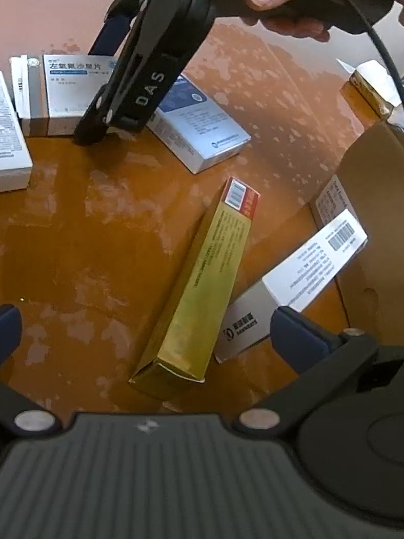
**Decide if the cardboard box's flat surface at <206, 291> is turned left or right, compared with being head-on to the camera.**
right

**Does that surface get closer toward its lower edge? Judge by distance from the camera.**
yes

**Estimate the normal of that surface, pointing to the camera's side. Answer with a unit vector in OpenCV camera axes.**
[0.46, -0.49, -0.74]

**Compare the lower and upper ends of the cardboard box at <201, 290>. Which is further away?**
upper

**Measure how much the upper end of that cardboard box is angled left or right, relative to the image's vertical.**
right by 20 degrees

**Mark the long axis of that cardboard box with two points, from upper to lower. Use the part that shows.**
<240, 180> and <158, 399>

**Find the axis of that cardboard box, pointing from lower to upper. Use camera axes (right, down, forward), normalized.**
[0.28, -0.73, 0.63]

